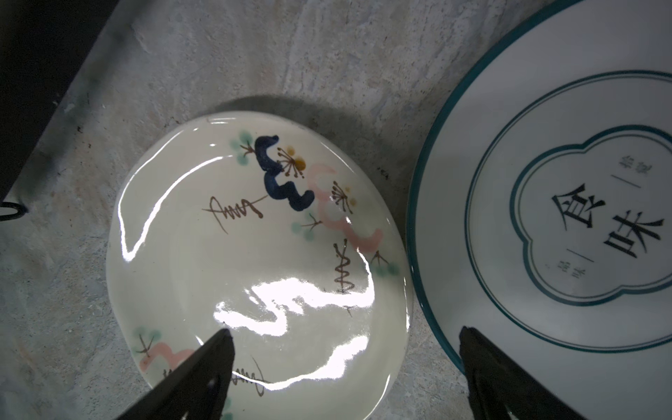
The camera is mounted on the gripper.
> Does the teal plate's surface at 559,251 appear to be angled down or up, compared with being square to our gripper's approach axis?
Up
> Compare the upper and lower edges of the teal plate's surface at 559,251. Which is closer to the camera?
The upper edge
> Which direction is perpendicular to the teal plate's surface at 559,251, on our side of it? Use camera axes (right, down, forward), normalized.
x=-0.22, y=0.12, z=-0.97
